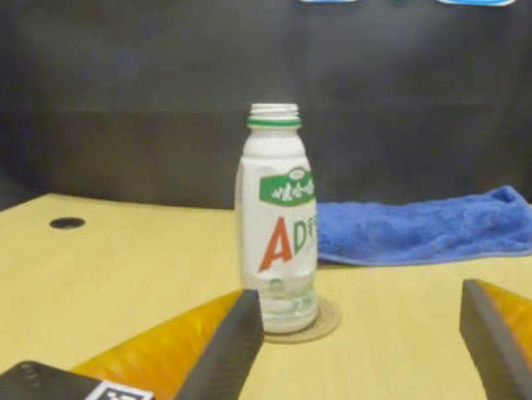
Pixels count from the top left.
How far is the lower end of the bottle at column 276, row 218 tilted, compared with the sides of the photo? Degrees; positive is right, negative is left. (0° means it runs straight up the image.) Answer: 5
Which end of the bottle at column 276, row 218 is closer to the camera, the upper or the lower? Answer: The upper end
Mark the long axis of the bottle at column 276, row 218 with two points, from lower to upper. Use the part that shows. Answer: column 288, row 332 and column 270, row 104
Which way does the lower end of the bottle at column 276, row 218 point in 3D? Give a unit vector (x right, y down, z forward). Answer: (0.06, 0.98, 0.21)
